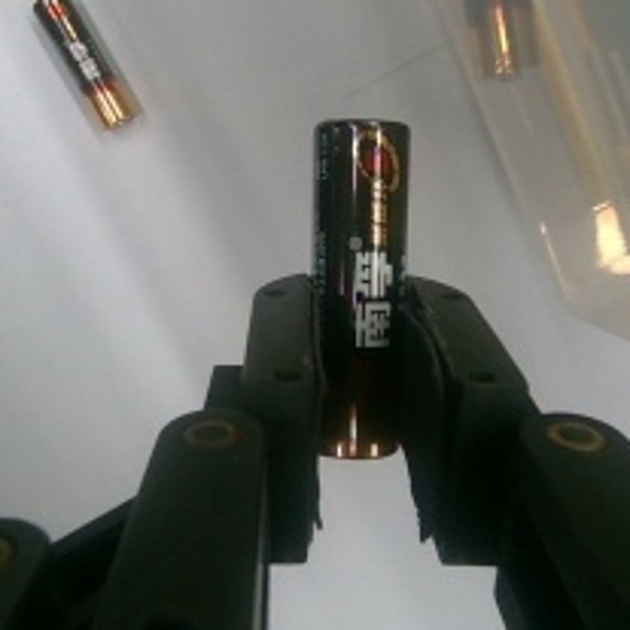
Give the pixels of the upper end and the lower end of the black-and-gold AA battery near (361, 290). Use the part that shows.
(361, 119) and (360, 457)
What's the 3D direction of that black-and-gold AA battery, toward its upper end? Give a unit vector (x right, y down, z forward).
(-0.01, -0.99, -0.14)
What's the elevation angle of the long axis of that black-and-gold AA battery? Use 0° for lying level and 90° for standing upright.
3 deg
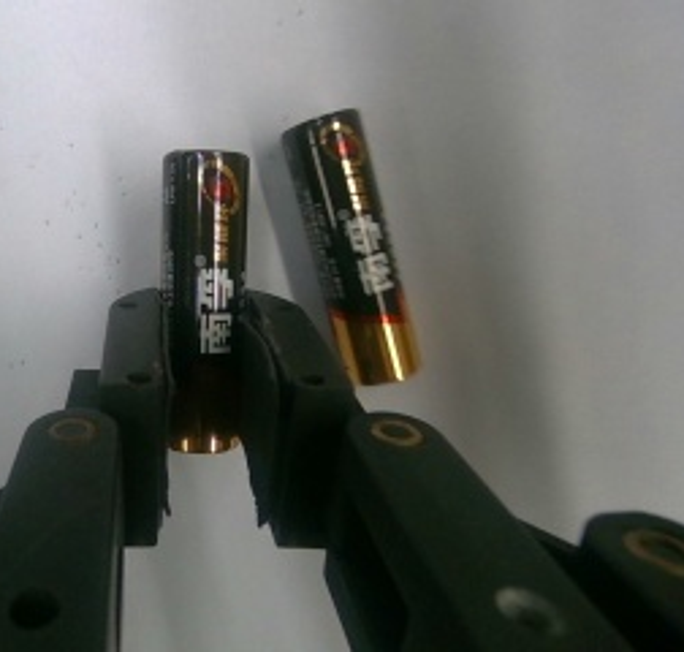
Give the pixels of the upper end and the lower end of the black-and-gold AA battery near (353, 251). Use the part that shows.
(319, 119) and (387, 382)
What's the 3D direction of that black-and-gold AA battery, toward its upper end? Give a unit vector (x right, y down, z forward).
(-0.24, -0.94, -0.25)
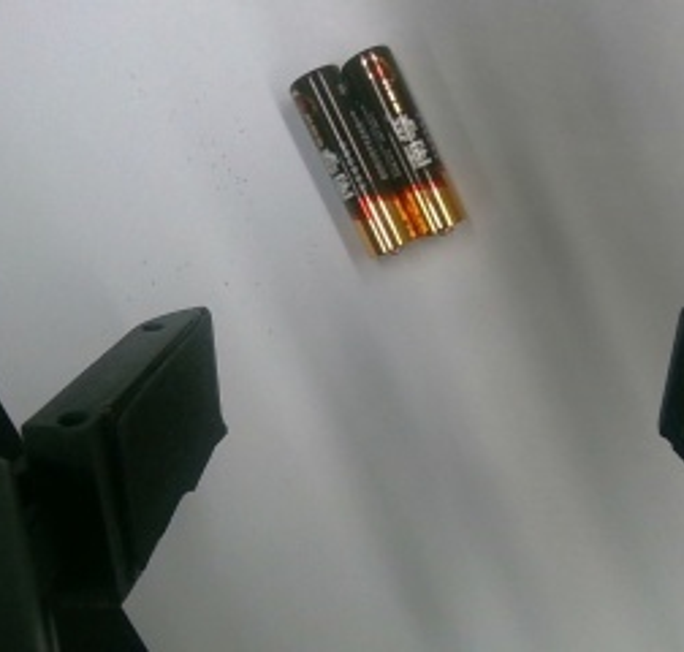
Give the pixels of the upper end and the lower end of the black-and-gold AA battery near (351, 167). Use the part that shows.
(305, 76) and (394, 251)
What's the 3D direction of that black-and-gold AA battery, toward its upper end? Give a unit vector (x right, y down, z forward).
(-0.47, -0.88, -0.11)
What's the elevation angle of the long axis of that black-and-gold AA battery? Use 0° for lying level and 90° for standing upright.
1 deg
